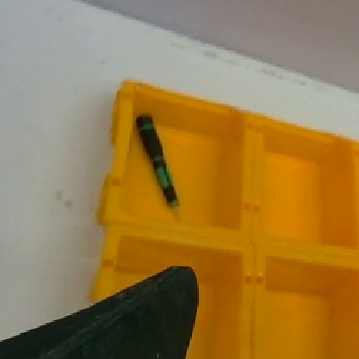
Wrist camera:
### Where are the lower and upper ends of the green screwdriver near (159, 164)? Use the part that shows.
(176, 210) and (141, 115)

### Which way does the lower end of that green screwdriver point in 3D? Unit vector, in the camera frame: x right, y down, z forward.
x=0.32, y=0.93, z=-0.18

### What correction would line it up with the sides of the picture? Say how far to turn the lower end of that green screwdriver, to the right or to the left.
turn it 20° to the left

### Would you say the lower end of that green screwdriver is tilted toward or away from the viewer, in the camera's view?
toward the viewer

